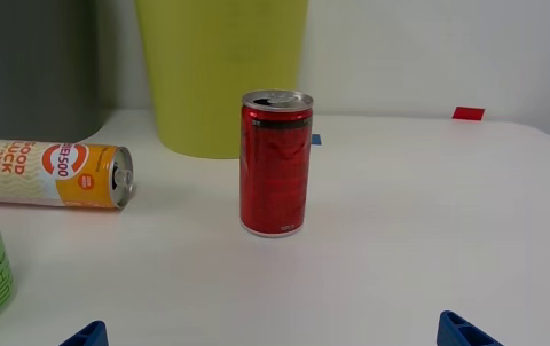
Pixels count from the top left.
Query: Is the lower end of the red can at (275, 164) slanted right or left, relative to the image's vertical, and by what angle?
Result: Left by 3°
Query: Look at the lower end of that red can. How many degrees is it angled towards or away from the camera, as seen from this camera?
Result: Away from the camera by 25°
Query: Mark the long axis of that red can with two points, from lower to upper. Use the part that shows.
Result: (272, 236) and (279, 90)
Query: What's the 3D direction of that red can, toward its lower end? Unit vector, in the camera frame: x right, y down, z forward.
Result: (-0.05, 0.90, 0.43)
